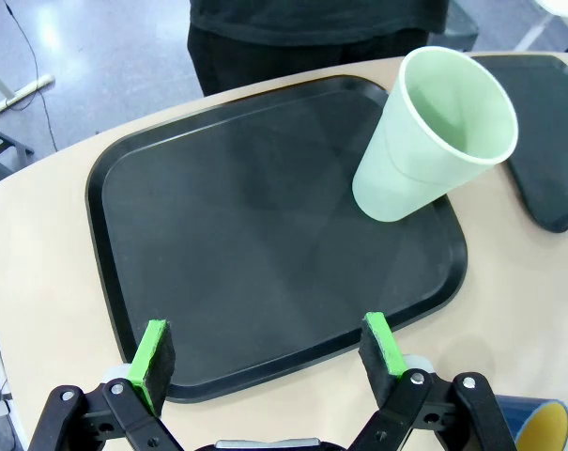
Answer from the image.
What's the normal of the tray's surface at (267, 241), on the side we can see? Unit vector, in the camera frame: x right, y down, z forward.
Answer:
x=0.07, y=-0.26, z=-0.96
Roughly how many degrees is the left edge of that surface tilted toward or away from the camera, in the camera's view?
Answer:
toward by 1°
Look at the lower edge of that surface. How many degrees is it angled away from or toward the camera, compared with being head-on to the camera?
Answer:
toward by 12°
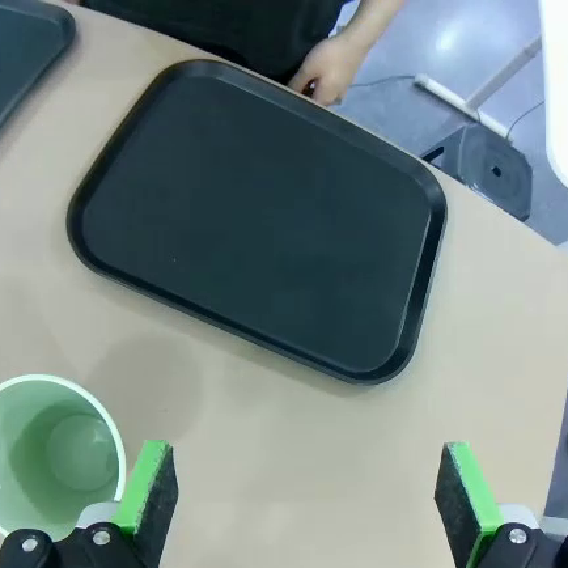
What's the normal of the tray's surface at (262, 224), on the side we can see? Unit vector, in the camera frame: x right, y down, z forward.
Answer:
x=0.27, y=-0.29, z=-0.92
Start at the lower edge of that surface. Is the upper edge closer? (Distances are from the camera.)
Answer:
no
